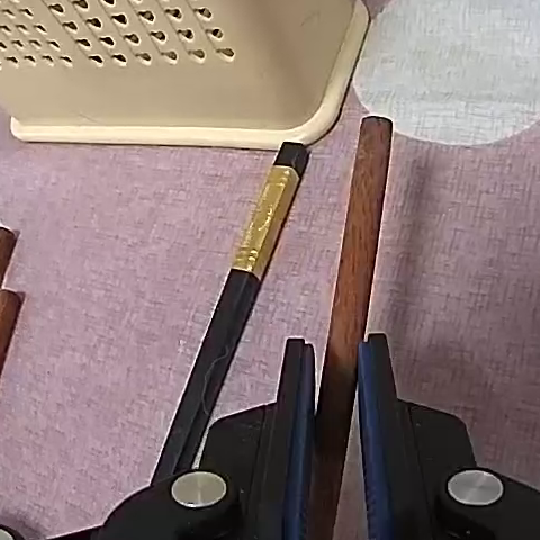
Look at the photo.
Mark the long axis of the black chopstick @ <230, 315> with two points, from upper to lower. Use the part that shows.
<297, 144> and <166, 487>
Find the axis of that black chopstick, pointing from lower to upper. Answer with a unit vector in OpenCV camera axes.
[0.34, -0.89, 0.31]
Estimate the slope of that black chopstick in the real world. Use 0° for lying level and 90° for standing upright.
2°.
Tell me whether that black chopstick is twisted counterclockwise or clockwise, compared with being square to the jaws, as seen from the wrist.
Clockwise.
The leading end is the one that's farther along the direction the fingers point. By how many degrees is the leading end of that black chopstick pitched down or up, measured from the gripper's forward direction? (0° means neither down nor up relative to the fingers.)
47° up.
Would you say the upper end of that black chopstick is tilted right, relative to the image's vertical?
Yes.
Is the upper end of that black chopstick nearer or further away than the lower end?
Further away.
